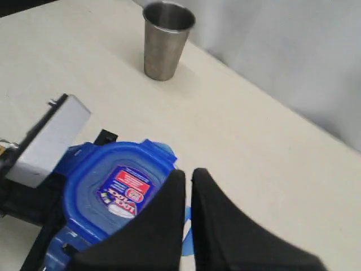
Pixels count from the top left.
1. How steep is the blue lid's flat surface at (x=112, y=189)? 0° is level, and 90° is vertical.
1°
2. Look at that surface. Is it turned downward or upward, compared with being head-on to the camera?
Up
